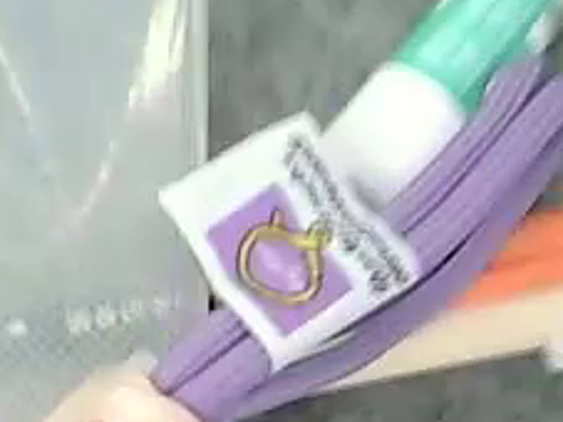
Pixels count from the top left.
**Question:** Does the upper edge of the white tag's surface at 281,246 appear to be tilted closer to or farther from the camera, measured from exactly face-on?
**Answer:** farther

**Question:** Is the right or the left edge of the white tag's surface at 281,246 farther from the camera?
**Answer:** right

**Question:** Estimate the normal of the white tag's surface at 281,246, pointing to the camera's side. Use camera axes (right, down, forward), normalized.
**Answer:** [0.22, -0.46, -0.86]

